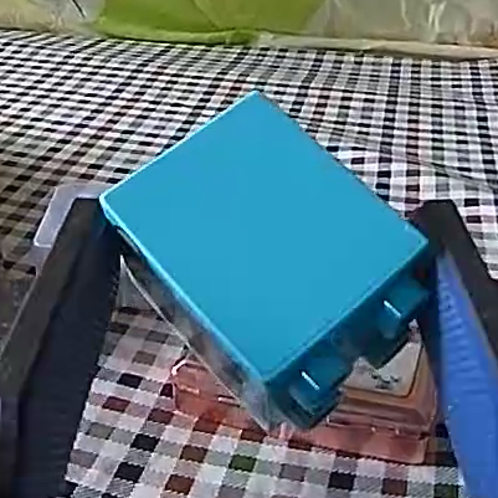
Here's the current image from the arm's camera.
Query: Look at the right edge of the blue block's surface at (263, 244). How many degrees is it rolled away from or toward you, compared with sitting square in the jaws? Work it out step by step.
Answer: Normal (right, down, forward): x=-0.05, y=-0.42, z=-0.90
Line between the fingertips: x=1.00, y=0.00, z=-0.01
Result: 3° toward me
